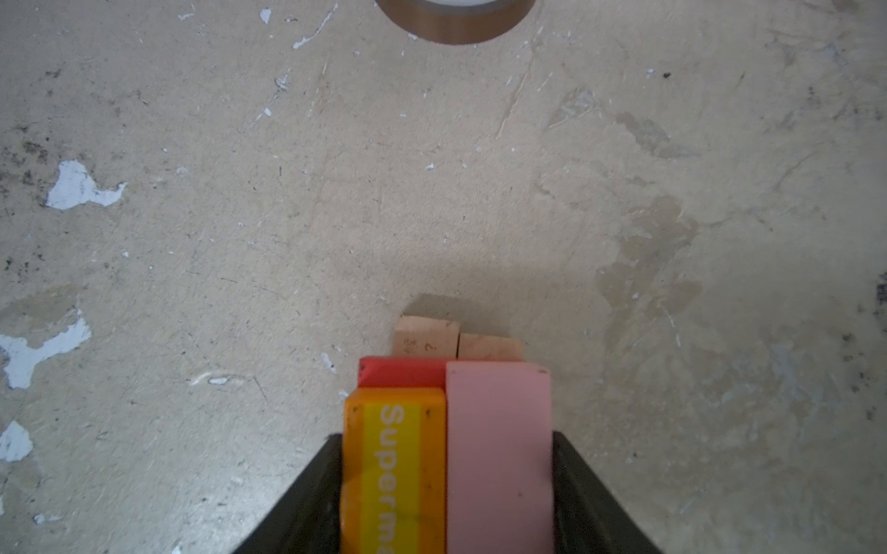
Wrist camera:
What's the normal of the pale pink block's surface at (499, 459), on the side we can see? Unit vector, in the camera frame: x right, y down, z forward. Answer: x=0.05, y=-0.15, z=-0.99
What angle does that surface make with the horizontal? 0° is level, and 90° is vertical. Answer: 1°.
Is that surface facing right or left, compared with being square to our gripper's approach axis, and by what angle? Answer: Right by 2°.
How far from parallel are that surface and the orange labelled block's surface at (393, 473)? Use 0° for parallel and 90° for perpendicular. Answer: 2°.
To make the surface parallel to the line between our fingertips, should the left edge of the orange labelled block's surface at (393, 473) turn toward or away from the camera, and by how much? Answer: Turn it away from the camera by 4°.
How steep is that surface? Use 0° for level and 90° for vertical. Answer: 2°.
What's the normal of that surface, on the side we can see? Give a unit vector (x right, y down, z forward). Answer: x=0.07, y=-0.16, z=-0.98
